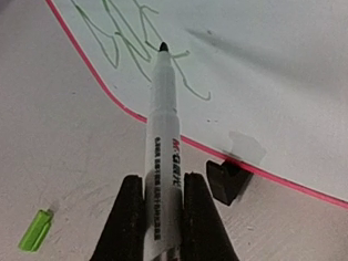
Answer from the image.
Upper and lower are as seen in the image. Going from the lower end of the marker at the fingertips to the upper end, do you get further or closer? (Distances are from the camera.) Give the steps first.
Ends: upper (164, 43); lower (162, 260)
Axis, lower to upper (right, down, forward): [-0.02, -0.75, 0.67]
Result: Further.

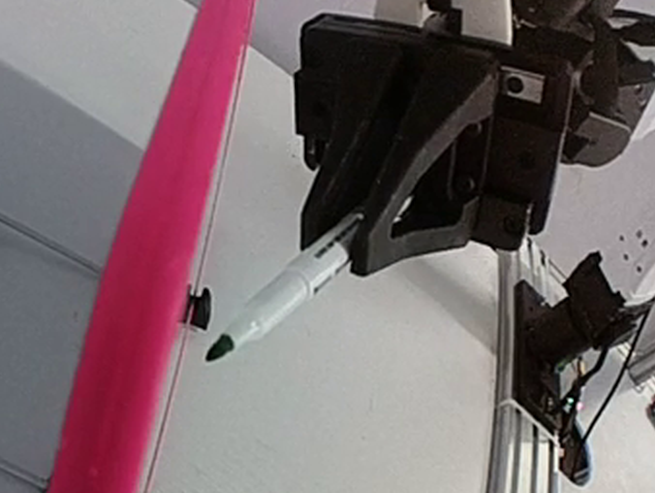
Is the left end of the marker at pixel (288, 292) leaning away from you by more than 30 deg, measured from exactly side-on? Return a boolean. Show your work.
Ends: left (209, 362); right (365, 220)
Axis, right to left (right, down, forward): [-0.48, 0.43, -0.76]
Result: False

